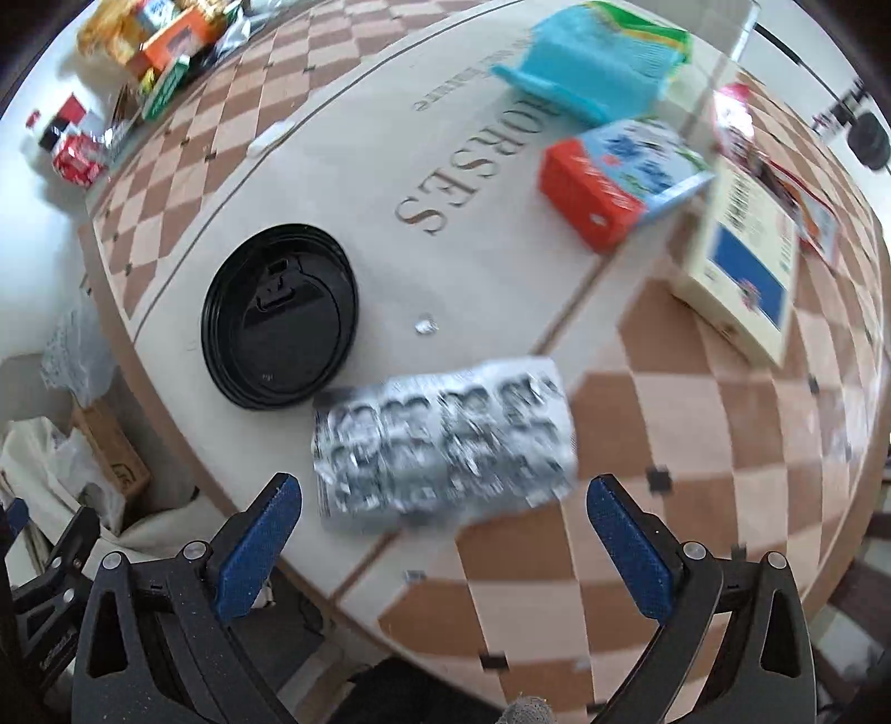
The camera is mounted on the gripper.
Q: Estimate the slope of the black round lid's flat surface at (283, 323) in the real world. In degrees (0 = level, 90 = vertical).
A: 1 deg
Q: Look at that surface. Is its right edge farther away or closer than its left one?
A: closer
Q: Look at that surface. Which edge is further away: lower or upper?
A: upper
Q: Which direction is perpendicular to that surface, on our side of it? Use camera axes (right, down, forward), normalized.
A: (-0.09, -0.14, -0.99)
